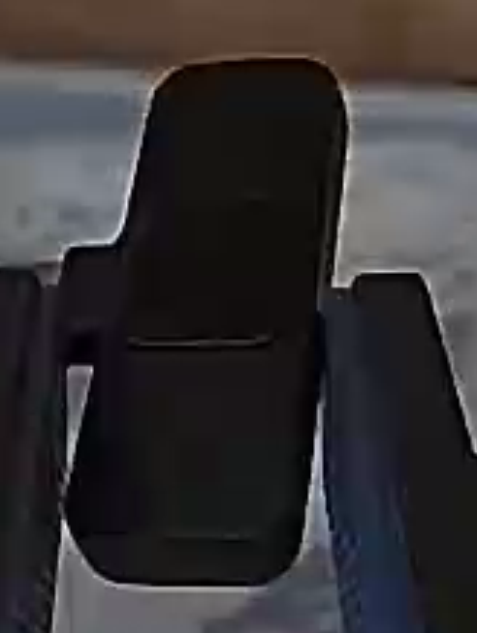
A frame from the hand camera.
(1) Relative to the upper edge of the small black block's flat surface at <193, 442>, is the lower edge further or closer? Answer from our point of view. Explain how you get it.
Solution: Normal (right, down, forward): (-0.02, -0.43, -0.90)
Result: Closer
